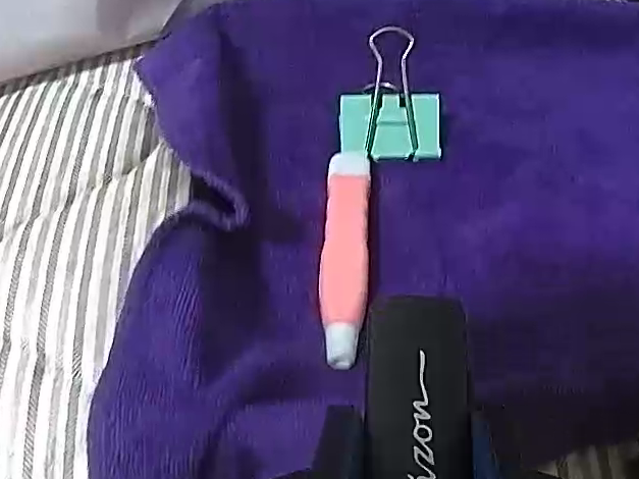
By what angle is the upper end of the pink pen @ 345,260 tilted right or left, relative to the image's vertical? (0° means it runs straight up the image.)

right by 3°

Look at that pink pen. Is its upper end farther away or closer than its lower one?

farther away

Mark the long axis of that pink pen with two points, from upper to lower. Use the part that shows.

351,152 and 340,368

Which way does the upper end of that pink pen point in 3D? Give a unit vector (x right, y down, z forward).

[0.07, -0.79, 0.60]

